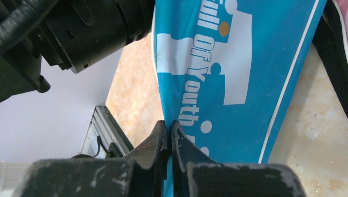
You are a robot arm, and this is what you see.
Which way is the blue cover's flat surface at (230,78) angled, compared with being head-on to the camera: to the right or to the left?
to the right
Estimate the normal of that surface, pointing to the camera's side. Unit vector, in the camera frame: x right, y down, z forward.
(0.39, 0.19, -0.90)
